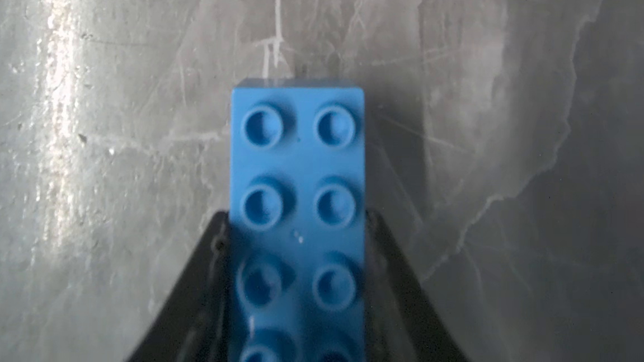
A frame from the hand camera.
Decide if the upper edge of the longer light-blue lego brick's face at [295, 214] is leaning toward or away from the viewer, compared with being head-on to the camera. Toward
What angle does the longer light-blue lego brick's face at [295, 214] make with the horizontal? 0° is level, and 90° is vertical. 5°
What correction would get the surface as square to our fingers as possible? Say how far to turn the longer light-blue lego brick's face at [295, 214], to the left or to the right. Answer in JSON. {"turn": "right", "degrees": 2}
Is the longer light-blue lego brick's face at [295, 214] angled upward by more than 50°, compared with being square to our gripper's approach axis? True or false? False
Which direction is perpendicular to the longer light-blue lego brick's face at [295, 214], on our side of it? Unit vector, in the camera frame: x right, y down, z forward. (0.05, 0.29, -0.95)
